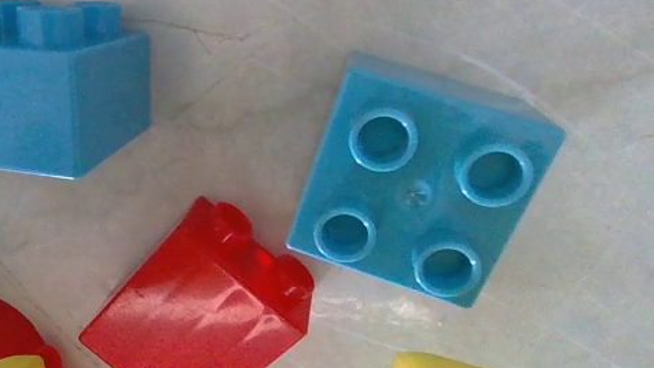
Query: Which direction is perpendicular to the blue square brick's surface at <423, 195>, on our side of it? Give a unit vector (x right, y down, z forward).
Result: [-0.02, 0.34, -0.94]
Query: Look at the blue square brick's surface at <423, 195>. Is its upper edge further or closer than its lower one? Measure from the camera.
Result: Closer
